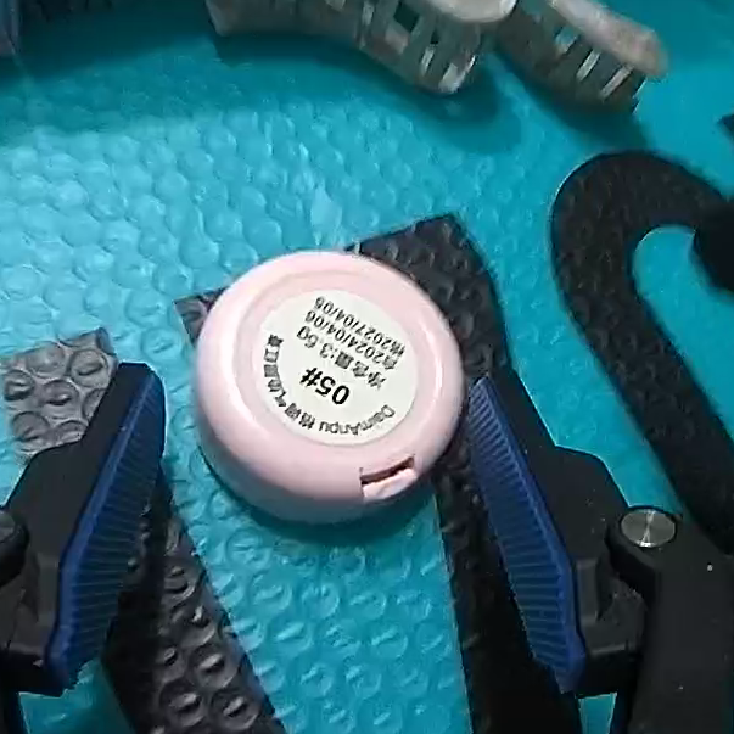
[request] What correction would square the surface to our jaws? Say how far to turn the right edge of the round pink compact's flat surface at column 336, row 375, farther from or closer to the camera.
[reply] turn it closer to the camera by 10 degrees
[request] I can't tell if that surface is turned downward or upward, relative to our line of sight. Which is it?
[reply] up
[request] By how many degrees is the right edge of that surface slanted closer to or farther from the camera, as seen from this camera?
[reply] farther by 14 degrees
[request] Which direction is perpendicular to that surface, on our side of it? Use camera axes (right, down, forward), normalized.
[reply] [0.26, -0.37, -0.89]
